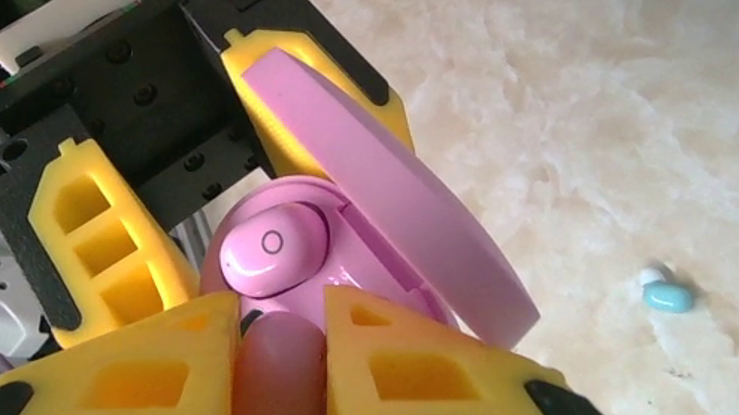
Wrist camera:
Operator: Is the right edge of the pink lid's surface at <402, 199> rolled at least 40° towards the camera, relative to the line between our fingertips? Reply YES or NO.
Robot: NO
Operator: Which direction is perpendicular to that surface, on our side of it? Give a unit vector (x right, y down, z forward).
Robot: x=-0.12, y=-0.02, z=-0.99
